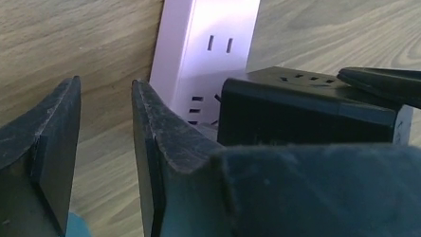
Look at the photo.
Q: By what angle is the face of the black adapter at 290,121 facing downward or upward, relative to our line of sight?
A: downward by 14 deg
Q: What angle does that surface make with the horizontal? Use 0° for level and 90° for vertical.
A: 67 deg
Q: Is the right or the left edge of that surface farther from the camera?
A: the left edge
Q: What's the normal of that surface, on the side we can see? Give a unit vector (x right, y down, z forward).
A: (-0.49, 0.22, -0.84)
